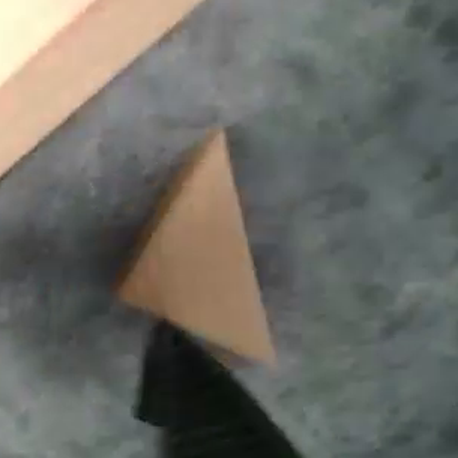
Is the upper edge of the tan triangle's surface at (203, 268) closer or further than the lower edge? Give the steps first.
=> Normal (right, down, forward): [0.27, 0.39, -0.88]
Result: Closer
